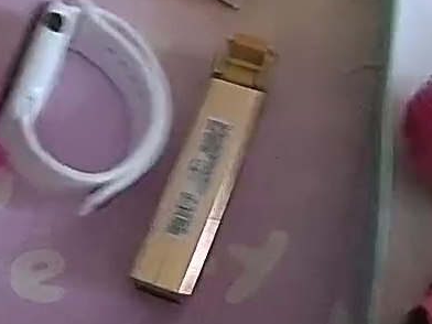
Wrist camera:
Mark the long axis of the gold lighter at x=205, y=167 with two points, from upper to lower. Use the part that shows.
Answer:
x=251, y=37 and x=155, y=294
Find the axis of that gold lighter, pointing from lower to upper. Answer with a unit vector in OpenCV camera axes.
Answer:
x=0.31, y=-0.89, z=0.32
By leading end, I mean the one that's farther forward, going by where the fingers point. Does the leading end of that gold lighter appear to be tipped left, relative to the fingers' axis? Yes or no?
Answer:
No
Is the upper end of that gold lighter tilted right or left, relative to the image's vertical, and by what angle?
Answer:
20 degrees right
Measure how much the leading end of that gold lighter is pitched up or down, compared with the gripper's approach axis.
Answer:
32 degrees up
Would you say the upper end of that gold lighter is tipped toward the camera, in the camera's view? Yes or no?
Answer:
No
